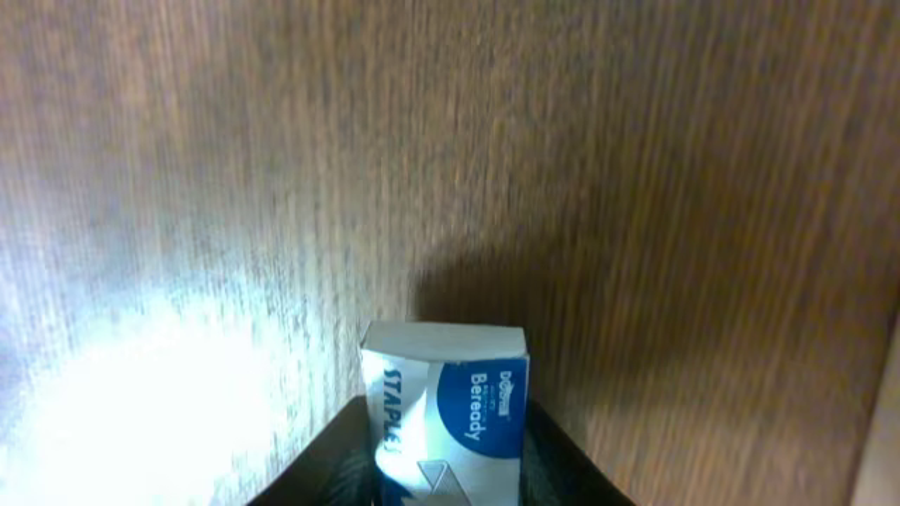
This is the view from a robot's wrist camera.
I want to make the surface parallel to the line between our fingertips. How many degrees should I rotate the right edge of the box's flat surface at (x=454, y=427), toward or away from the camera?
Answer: 0°
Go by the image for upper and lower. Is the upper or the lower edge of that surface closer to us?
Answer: upper
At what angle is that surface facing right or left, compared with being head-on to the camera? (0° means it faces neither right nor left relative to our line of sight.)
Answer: 1° right
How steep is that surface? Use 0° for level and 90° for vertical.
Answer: 4°
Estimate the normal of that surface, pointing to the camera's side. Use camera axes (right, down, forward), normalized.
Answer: [0.00, 0.28, -0.96]
